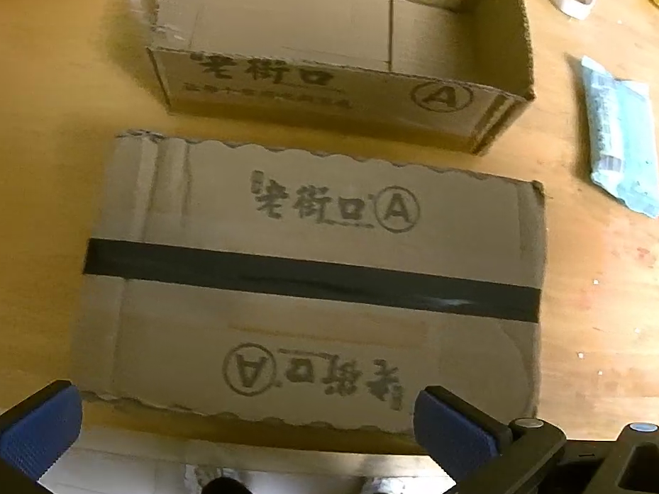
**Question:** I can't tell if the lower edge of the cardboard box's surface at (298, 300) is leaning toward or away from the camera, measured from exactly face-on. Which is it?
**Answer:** toward

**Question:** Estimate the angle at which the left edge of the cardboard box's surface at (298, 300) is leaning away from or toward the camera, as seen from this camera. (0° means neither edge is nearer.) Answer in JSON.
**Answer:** {"direction": "toward", "degrees": 5}

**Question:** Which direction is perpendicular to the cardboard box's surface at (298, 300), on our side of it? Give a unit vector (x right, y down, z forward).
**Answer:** (0.14, -0.25, -0.96)

